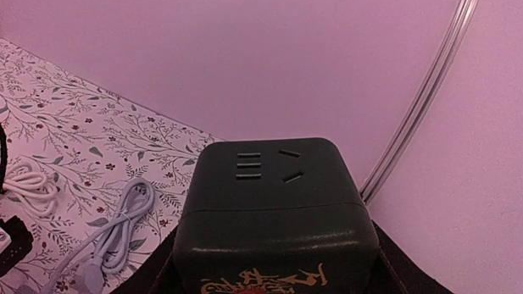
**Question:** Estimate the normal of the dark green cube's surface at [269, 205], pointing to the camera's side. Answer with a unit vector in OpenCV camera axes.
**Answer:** (-0.04, -0.85, -0.53)

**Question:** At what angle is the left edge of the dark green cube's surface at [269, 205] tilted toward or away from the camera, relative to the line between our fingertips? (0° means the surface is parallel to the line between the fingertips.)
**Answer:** 0 degrees

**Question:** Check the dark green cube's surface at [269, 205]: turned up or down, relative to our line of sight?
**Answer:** up

